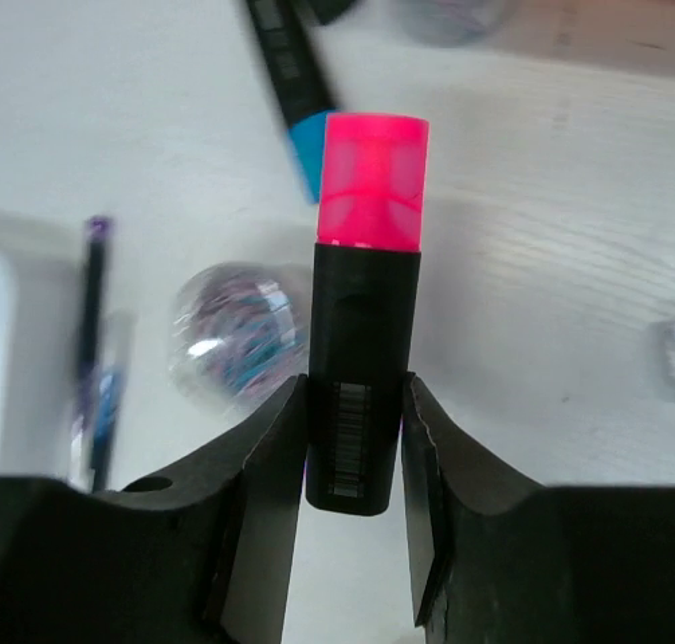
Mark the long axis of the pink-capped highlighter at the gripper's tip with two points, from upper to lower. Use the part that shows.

(371, 114) and (352, 514)

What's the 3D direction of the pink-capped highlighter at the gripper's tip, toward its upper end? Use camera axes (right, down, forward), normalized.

x=0.04, y=-0.98, z=-0.19

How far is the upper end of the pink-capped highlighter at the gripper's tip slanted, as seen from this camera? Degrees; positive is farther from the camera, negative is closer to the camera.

-12

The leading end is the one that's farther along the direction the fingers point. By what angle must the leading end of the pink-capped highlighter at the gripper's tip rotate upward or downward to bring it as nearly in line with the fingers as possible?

turn it 51 deg down

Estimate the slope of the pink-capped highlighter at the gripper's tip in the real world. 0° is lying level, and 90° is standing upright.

6 deg

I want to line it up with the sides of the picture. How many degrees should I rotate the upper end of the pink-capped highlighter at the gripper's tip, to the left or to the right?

turn it 3 deg left

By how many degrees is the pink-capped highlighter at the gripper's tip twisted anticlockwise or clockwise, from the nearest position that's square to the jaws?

3 deg clockwise

